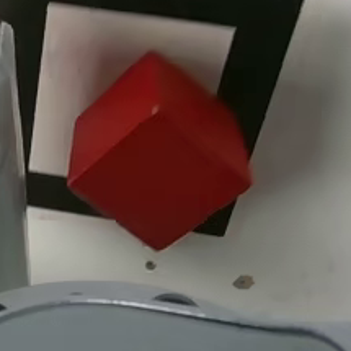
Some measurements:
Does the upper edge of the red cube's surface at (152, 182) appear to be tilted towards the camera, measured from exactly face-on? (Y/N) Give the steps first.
Normal (right, down, forward): x=0.05, y=0.62, z=-0.78
Result: Y
